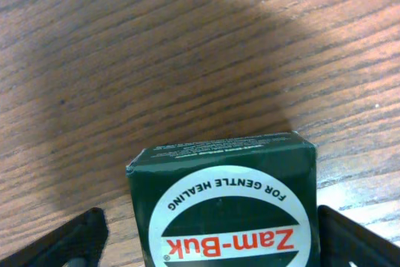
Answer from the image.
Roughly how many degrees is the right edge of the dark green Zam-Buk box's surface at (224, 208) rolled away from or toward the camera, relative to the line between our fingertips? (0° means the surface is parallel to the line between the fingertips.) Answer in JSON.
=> {"direction": "toward", "degrees": 1}
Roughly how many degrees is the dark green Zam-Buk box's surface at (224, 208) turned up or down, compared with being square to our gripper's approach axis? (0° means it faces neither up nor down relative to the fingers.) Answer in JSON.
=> {"direction": "up", "degrees": 16}
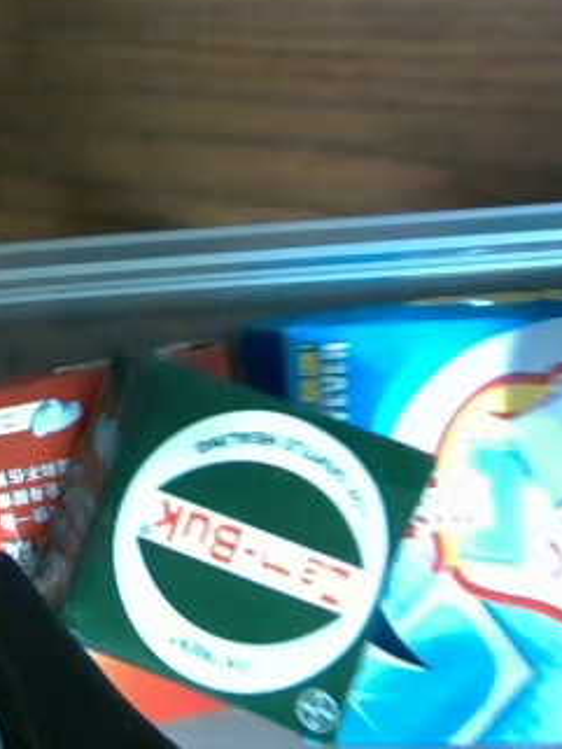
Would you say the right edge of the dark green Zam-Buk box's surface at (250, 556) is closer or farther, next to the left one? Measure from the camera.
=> Farther
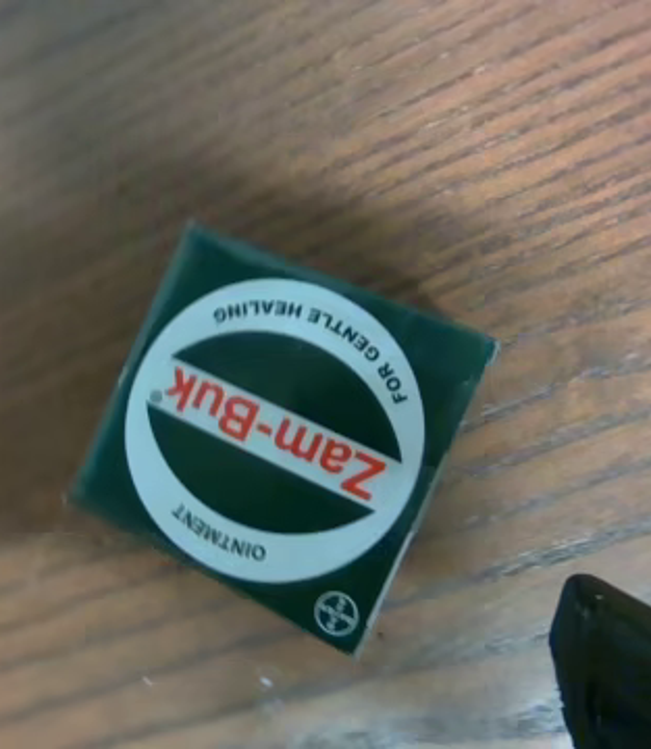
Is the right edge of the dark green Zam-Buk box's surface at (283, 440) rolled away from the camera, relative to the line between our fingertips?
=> Nope
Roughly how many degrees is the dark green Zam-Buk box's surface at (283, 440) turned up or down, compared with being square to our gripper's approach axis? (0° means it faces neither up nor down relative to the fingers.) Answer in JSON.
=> {"direction": "up", "degrees": 30}
